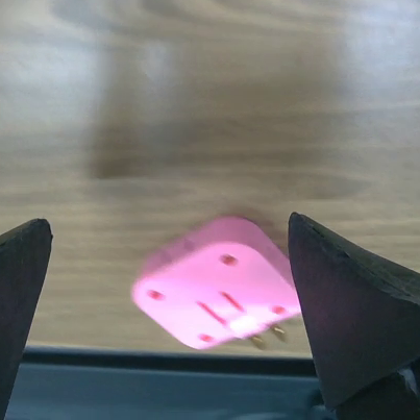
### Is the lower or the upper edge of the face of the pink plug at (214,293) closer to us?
Upper.

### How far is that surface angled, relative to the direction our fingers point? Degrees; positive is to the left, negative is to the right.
6

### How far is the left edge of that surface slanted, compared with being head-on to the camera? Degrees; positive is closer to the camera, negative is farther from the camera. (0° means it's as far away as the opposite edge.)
-3

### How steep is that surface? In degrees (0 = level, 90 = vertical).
1 degree.

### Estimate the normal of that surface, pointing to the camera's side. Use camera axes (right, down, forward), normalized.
[-0.04, 0.62, -0.78]

